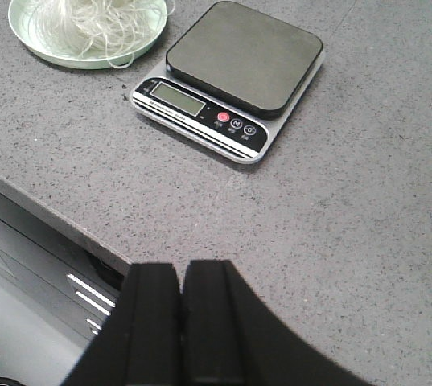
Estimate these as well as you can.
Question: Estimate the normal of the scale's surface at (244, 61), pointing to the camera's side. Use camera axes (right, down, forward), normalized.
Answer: x=0.17, y=-0.52, z=-0.84

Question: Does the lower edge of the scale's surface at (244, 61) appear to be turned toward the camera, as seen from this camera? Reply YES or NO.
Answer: YES

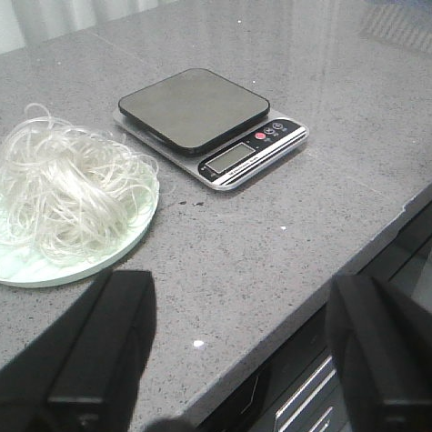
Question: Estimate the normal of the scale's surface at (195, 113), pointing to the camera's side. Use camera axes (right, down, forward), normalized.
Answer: x=-0.04, y=-0.70, z=-0.71

